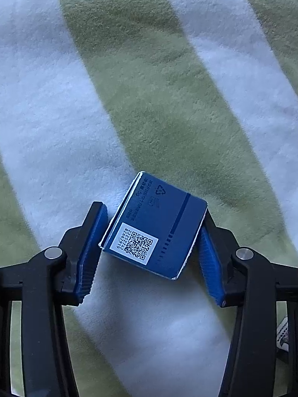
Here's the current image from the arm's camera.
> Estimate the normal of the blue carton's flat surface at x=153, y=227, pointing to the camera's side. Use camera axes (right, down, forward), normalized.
x=0.13, y=-0.11, z=-0.99
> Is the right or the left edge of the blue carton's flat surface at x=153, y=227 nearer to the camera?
The left edge
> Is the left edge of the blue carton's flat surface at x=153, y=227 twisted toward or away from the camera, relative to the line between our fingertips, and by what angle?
Toward the camera by 7 degrees
